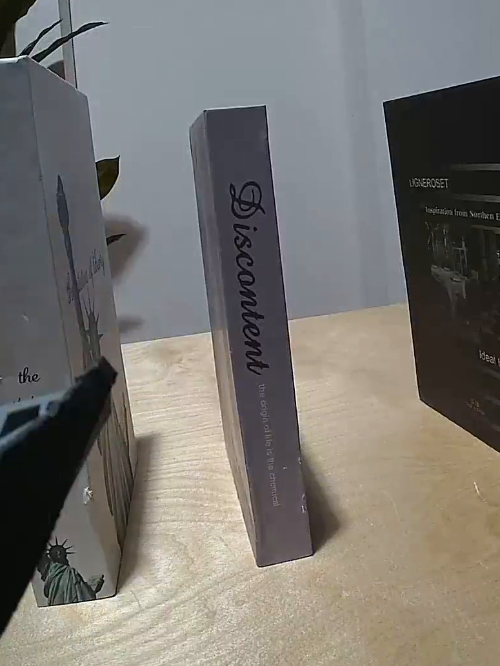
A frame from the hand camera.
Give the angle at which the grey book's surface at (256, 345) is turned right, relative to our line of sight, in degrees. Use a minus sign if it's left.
6
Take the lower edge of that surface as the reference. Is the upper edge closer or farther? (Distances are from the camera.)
Closer
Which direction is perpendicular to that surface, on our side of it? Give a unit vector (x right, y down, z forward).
(0.09, 0.26, -0.96)
